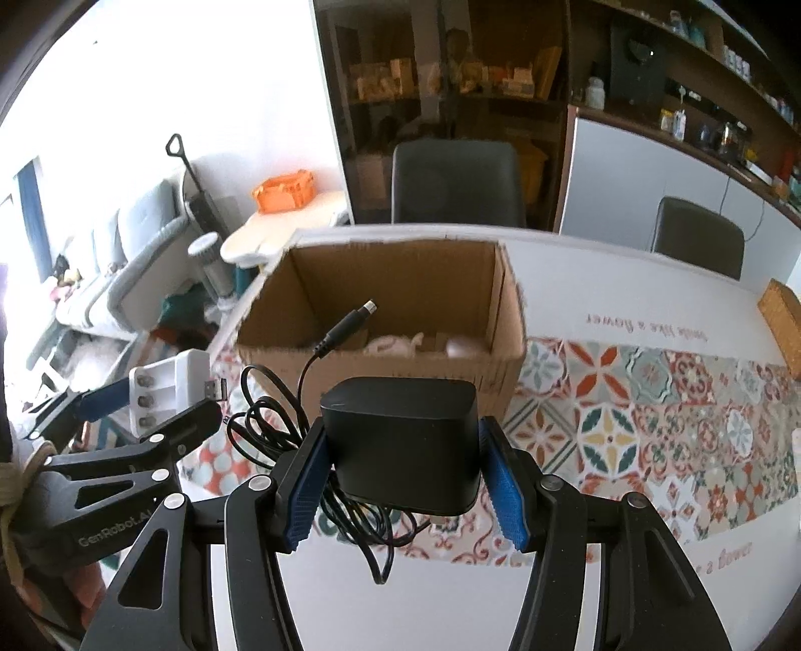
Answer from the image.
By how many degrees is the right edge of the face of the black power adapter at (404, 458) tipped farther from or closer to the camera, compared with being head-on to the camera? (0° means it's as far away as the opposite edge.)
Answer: Closer by 18°.
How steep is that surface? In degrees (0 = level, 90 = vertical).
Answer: 52°.
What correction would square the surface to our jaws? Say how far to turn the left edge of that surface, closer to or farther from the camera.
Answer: Turn it closer to the camera by 15°.
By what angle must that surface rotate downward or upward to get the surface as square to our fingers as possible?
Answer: Turn it down by 3°.
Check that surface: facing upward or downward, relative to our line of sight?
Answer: Down.
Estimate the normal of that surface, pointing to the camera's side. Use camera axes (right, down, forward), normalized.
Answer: (-0.28, 0.13, -0.95)
